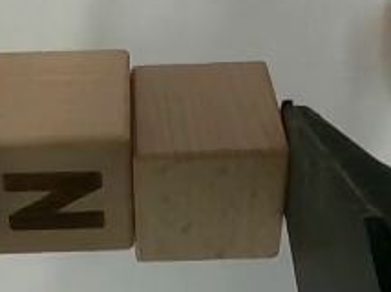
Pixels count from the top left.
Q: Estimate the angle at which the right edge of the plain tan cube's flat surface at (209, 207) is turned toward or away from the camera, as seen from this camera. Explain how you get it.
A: Normal (right, down, forward): x=0.09, y=0.65, z=-0.75
Result: Away by 9 degrees.
